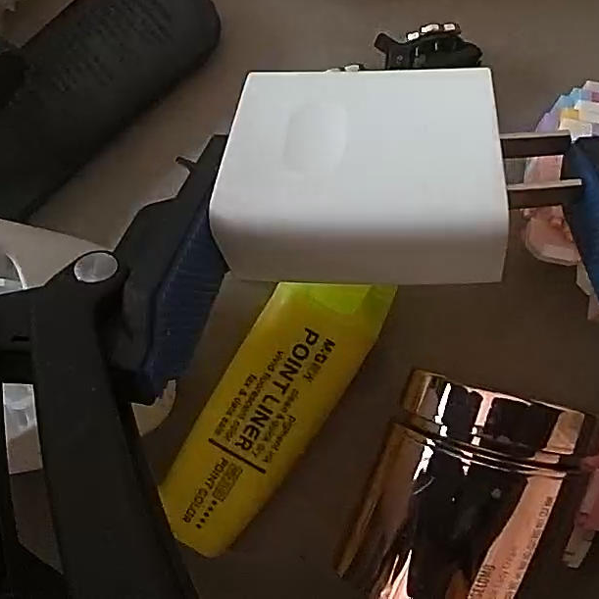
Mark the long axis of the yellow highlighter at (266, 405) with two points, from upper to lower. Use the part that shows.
(355, 265) and (174, 537)

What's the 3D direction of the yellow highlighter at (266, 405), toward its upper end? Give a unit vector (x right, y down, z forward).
x=0.53, y=-0.85, z=-0.04

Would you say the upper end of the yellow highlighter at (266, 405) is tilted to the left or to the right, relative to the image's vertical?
right

